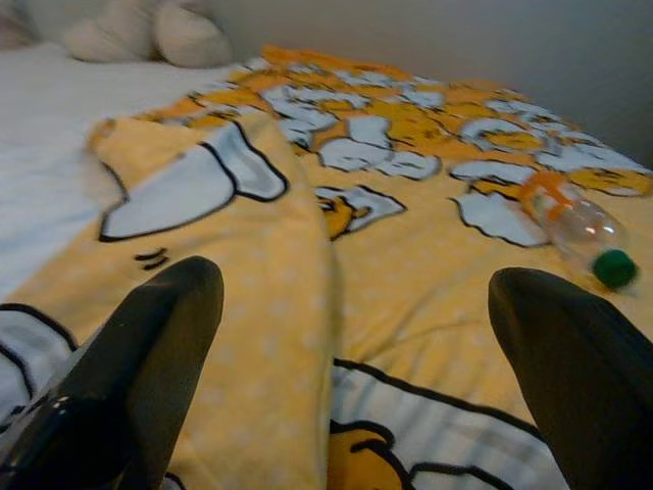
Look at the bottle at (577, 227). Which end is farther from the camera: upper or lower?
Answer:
Upper
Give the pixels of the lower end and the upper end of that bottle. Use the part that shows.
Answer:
(630, 283) and (530, 177)
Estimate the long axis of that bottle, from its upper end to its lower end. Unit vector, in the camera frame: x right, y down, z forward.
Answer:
x=0.04, y=0.59, z=-0.80
